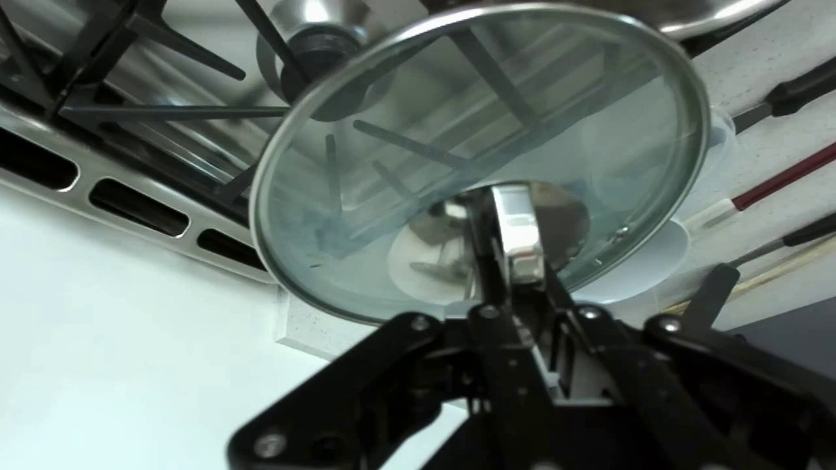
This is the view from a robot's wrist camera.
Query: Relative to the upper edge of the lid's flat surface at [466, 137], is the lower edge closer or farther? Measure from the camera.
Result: Farther.
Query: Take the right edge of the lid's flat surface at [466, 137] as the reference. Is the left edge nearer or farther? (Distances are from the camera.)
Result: Nearer.
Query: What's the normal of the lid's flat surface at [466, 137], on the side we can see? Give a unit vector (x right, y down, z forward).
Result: x=0.20, y=0.72, z=-0.67
